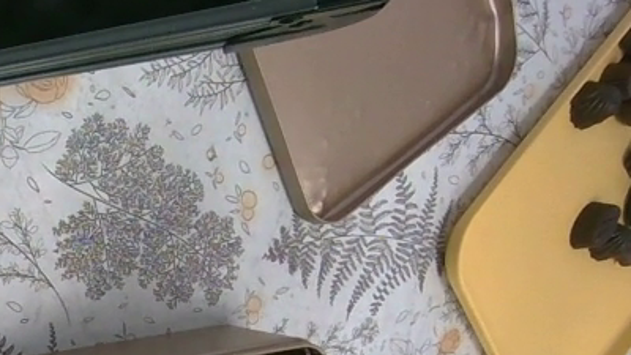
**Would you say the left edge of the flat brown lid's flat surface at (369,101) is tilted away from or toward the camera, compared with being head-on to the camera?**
Toward the camera.

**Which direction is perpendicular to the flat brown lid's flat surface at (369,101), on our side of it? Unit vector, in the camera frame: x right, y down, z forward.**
x=0.74, y=-0.02, z=-0.67

